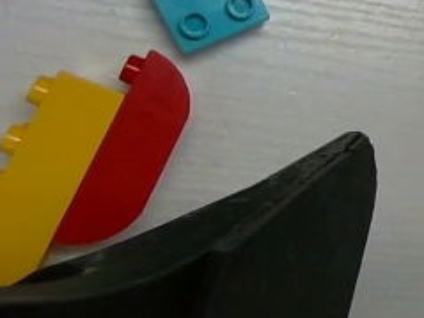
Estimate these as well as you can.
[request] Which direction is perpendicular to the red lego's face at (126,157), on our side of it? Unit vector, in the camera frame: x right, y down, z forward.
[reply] x=0.04, y=0.06, z=-1.00
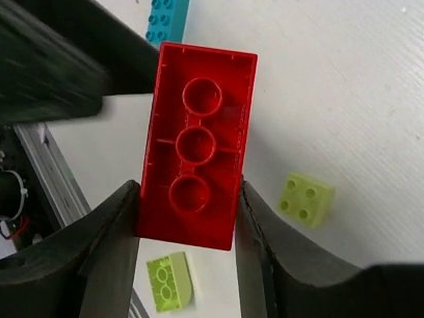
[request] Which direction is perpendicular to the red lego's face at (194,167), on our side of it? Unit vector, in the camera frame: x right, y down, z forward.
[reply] x=-0.01, y=0.02, z=-1.00
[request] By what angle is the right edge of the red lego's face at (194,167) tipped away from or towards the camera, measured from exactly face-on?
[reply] 3 degrees towards the camera
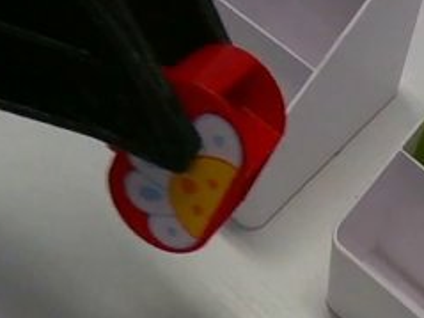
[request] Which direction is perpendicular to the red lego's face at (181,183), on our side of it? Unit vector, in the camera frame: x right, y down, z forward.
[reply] x=-0.41, y=0.41, z=-0.82
